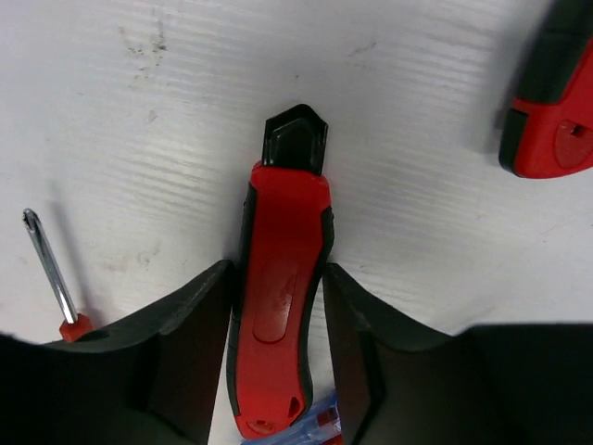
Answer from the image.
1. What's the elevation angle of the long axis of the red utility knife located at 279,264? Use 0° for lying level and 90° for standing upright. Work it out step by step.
Ends: upper 296,104; lower 261,439
Axis, lower to upper (right, down, forward): [0.11, -0.90, -0.42]
Up: [0.01, 0.52, -0.86]
Result: 6 degrees
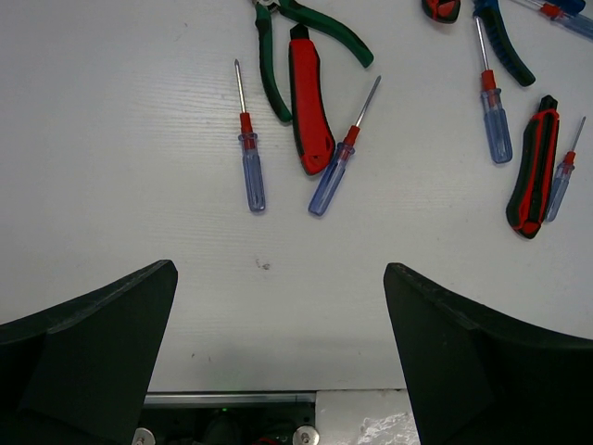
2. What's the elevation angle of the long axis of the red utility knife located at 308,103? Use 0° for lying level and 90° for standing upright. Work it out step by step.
Ends: upper 298,24; lower 318,173
Axis, lower to upper (right, down, forward): [-0.13, -0.99, 0.02]
Up: [0.10, 0.02, -0.99]
Result: 3 degrees
